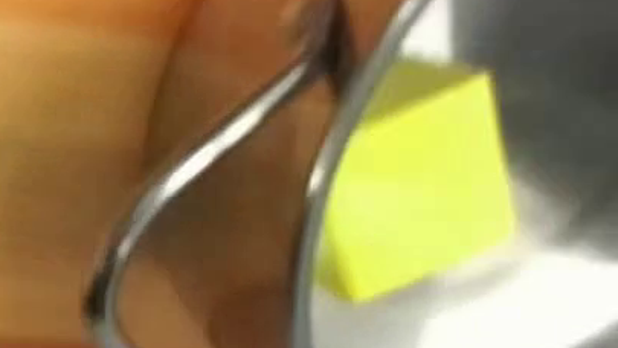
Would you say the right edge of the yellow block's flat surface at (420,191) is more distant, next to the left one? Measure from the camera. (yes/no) Yes
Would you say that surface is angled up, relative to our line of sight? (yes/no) No
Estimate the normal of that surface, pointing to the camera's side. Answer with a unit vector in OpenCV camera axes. x=0.50, y=0.33, z=-0.80
